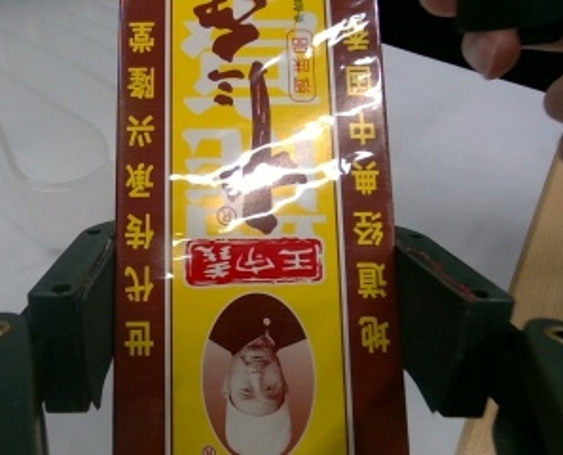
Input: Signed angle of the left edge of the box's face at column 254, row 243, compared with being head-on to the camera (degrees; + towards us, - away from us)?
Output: 5
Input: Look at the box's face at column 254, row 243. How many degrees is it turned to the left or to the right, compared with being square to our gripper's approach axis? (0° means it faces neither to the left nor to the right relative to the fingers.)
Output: 1° to the left
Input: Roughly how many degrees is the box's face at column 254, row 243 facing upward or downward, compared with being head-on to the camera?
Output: 4° upward
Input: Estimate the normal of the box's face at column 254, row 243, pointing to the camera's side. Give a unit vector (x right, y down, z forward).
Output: (0.15, -0.11, -0.98)
